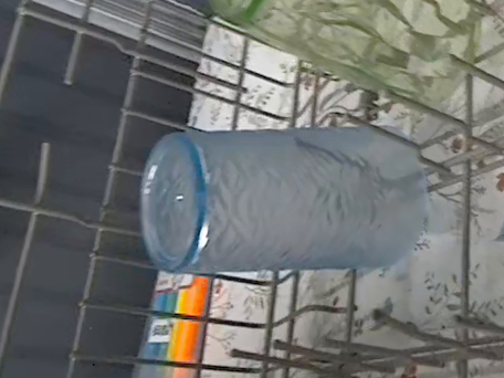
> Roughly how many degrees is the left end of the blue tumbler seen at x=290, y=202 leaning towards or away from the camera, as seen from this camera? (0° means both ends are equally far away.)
29° towards the camera
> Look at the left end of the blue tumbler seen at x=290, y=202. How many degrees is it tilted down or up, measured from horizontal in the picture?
1° down
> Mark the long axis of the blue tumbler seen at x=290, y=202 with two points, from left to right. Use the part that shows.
x=140, y=204 and x=427, y=201
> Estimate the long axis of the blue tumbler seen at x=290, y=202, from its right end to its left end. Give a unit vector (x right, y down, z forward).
(-0.91, -0.02, -0.42)
